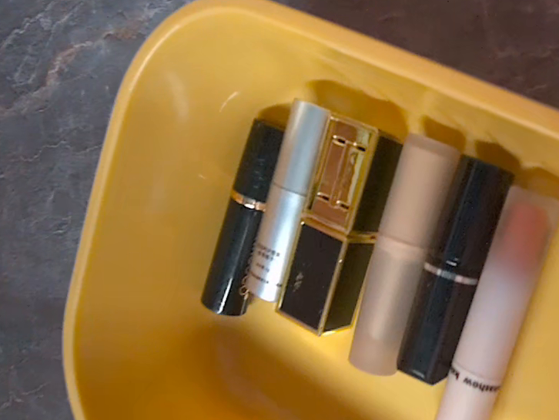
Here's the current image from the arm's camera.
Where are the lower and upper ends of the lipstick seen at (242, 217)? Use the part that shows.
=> (215, 313) and (269, 122)
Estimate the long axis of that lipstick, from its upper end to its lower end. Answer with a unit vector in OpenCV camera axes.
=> x=-0.30, y=0.94, z=0.19
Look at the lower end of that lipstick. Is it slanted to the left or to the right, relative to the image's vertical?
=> left
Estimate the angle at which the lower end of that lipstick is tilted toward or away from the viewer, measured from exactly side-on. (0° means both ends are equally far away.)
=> 13 degrees away
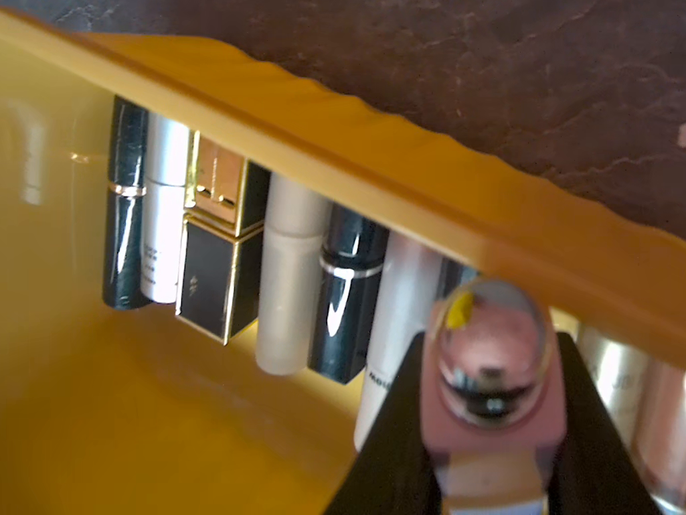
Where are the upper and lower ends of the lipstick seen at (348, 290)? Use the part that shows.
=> (361, 207) and (333, 383)
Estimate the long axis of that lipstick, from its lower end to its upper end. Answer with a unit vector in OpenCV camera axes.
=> x=0.10, y=-0.82, z=-0.56
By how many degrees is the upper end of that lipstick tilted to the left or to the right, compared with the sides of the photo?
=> 9 degrees right
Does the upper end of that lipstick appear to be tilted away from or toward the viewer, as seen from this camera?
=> toward
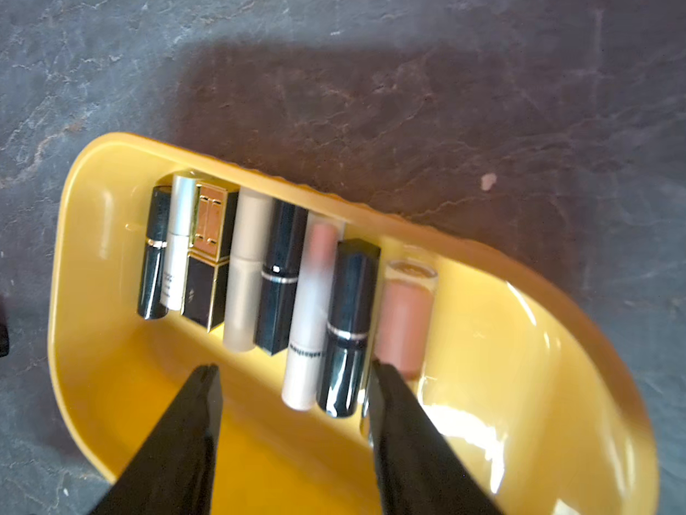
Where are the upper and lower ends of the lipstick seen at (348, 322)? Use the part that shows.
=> (360, 239) and (335, 417)
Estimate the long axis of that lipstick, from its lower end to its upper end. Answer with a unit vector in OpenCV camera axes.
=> x=0.16, y=-0.95, z=-0.29
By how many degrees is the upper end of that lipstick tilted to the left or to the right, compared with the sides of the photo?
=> 8 degrees right
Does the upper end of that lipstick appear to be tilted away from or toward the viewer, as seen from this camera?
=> toward
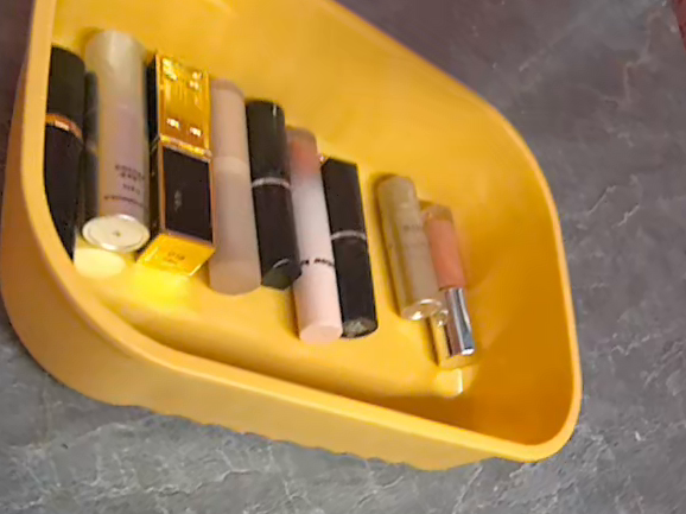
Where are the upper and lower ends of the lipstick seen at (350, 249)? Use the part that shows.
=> (337, 158) and (362, 337)
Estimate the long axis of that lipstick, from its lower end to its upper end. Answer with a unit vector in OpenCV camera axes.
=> x=-0.13, y=-0.88, z=0.45
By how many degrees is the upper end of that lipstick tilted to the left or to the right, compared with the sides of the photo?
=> 8 degrees left
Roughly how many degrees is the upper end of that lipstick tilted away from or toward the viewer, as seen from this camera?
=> 28 degrees away
